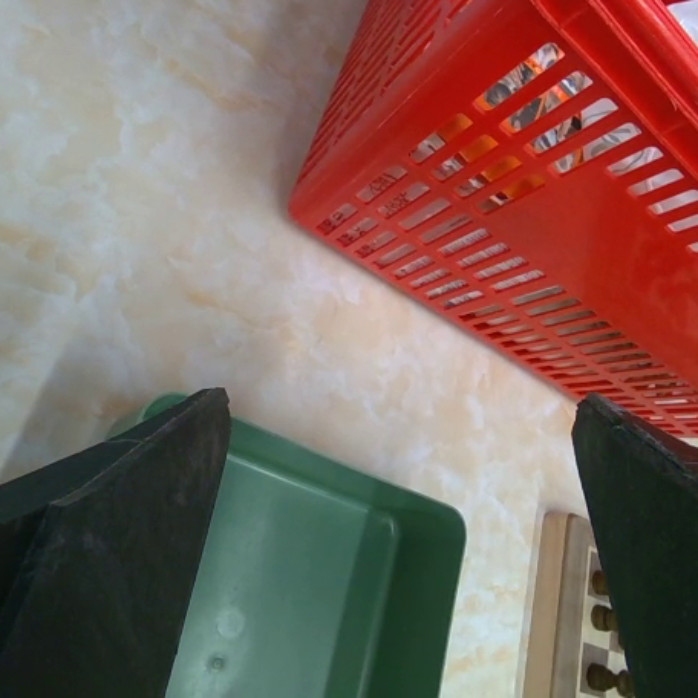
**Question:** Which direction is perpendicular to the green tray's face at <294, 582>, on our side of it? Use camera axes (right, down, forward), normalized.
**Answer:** x=0.56, y=-0.21, z=-0.80

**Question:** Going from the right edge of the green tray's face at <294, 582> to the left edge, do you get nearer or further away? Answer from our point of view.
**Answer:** nearer

